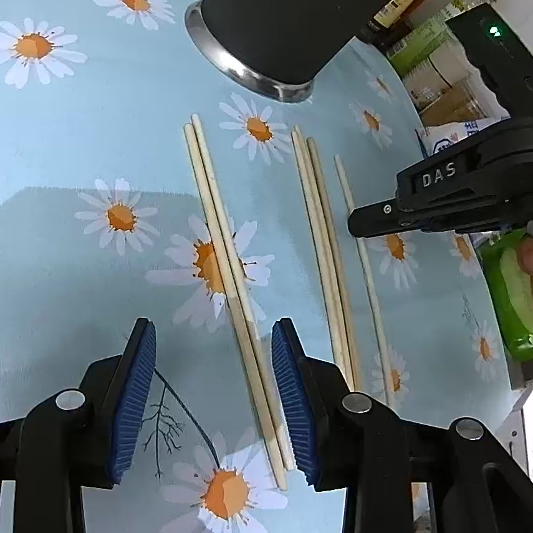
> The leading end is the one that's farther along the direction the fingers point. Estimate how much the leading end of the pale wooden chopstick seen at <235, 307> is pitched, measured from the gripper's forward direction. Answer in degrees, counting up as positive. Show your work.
Ends: upper <187, 123>; lower <283, 489>
Axis, lower to upper (right, down, forward): (-0.28, -0.94, 0.21)
Fingers: (-0.13, -0.34, 0.93)
Result: 55
